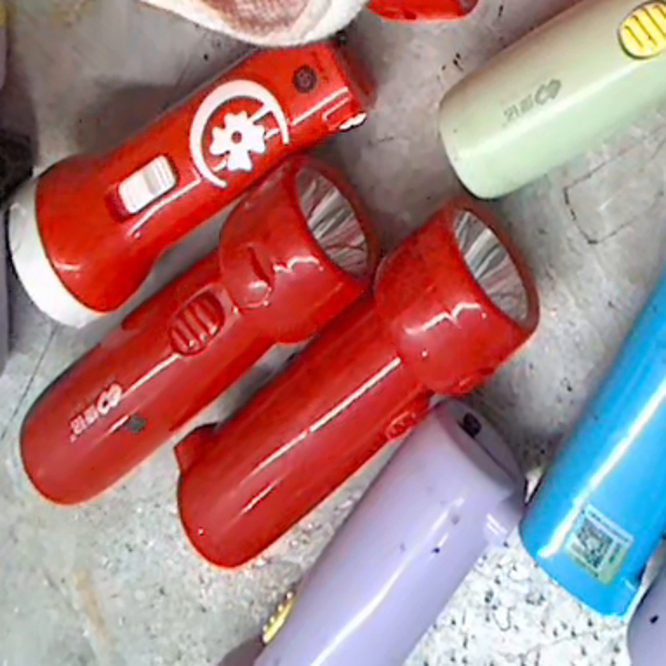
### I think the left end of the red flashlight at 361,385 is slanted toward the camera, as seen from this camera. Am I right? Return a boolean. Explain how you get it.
Ends: left 189,542; right 512,247
Axis, right to left (right, down, forward): x=-0.69, y=0.53, z=0.49
Result: False

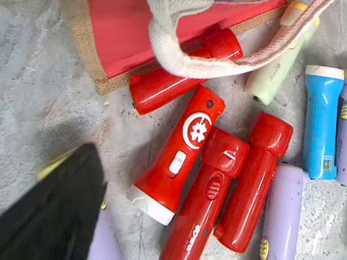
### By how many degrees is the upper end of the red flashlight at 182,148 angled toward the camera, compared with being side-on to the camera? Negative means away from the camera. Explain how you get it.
Ends: upper 212,92; lower 146,213
Axis, lower to upper (right, down, forward): x=0.52, y=-0.84, z=0.14
Result: -7

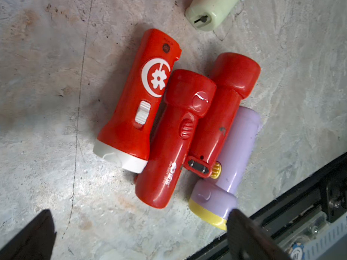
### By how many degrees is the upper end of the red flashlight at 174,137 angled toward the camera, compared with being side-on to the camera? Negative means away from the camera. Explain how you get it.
Ends: upper 196,73; lower 149,205
Axis, lower to upper (right, down, forward): x=0.36, y=-0.93, z=-0.05
Result: 5

